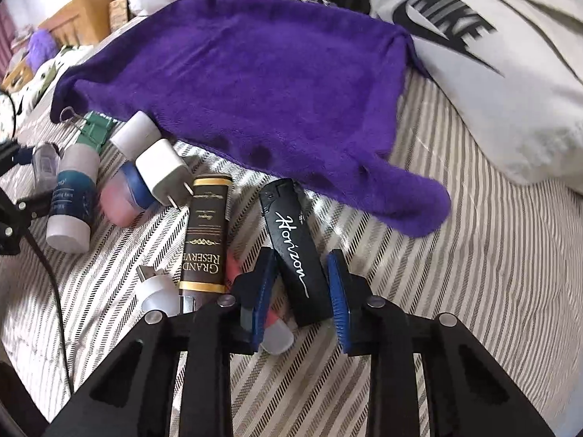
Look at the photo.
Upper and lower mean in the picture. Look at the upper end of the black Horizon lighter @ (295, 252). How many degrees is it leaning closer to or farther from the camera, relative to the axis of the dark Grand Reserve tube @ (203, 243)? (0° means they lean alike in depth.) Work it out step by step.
Ends: upper (275, 180); lower (316, 322)
Axis, lower to upper (right, down, forward): x=-0.26, y=-0.90, z=0.35
Other ends: upper (213, 172); lower (199, 315)
Other axis, lower to upper: x=-0.02, y=-0.92, z=0.39
Result: 2° closer.
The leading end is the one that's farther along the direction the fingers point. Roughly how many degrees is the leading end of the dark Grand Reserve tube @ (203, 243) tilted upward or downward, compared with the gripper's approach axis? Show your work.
Ends: upper (213, 172); lower (199, 315)
Axis, lower to upper (right, down, forward): x=-0.02, y=-0.92, z=0.39
Fingers: x=0.04, y=-0.35, z=0.93
Result: 47° up.
